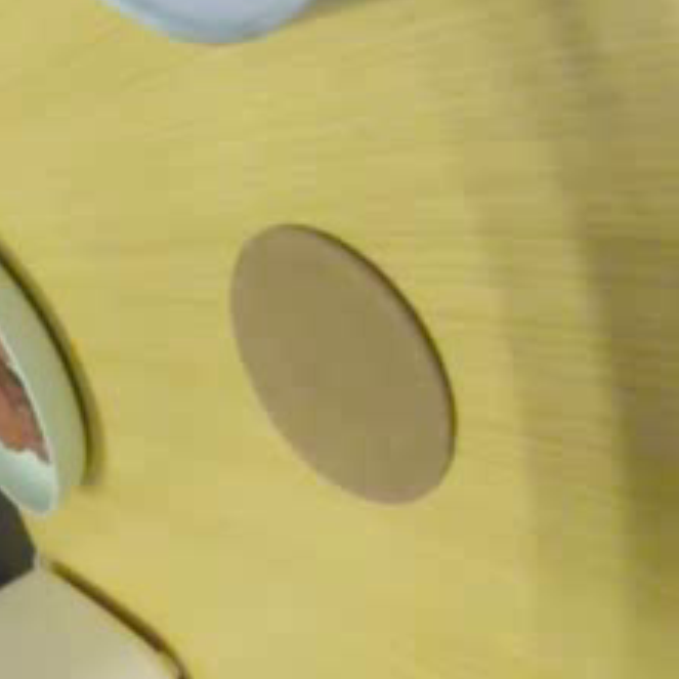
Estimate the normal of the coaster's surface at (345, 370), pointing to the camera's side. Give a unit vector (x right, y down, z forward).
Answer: [-0.71, 0.44, -0.55]
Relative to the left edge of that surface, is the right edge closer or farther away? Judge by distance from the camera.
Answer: Closer.
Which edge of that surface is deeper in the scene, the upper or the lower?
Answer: Lower.
